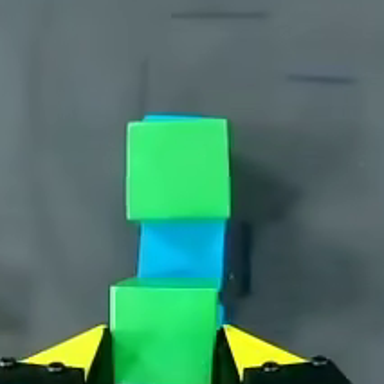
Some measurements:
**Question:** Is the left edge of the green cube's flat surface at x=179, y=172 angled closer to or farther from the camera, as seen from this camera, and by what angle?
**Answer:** 3° farther from the camera

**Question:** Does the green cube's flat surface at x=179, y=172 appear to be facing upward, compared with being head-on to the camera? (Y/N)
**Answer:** Y

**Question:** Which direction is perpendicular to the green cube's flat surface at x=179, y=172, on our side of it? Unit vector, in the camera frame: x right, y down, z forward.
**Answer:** x=-0.02, y=-0.14, z=-0.99

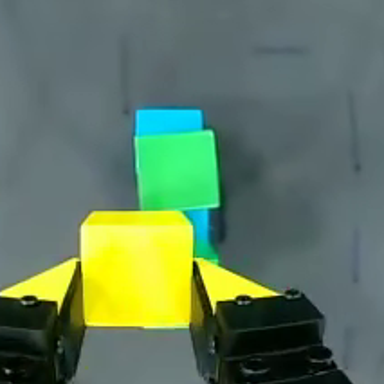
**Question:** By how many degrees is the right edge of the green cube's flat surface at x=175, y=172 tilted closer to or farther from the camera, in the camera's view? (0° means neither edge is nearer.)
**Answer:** 4° farther from the camera

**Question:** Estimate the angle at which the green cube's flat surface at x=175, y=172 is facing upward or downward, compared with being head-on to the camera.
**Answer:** 5° downward

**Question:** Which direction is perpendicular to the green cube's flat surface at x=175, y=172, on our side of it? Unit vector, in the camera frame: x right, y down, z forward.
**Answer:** x=0.11, y=0.14, z=-0.98

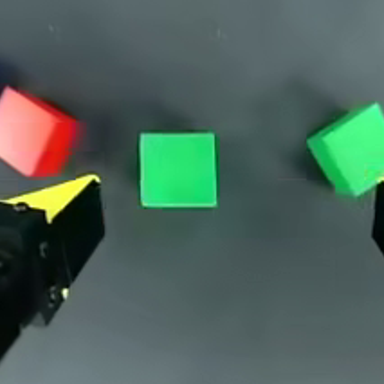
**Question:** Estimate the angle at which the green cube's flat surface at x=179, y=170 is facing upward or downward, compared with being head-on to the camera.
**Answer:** 1° downward

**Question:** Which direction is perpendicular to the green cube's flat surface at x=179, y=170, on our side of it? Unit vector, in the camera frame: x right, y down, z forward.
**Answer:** x=-0.06, y=0.07, z=-1.00

